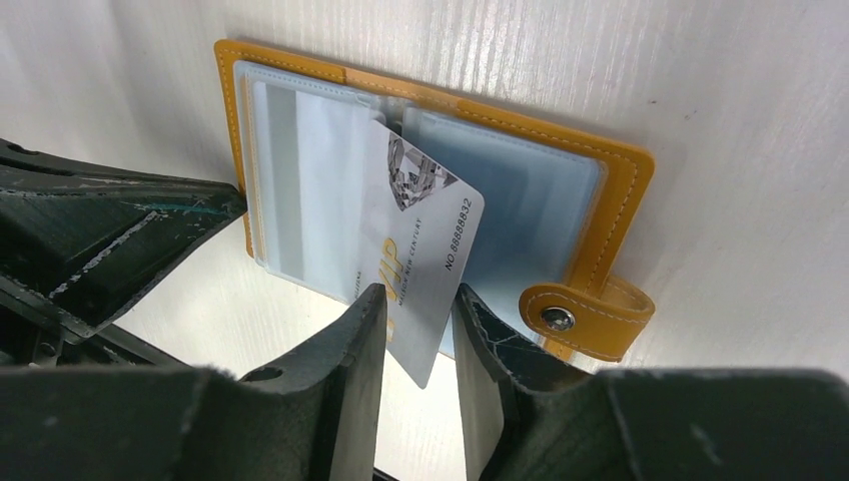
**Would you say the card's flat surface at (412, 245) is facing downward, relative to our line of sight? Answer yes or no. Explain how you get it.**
Normal (right, down, forward): x=-0.73, y=0.23, z=-0.64
Result: Yes.

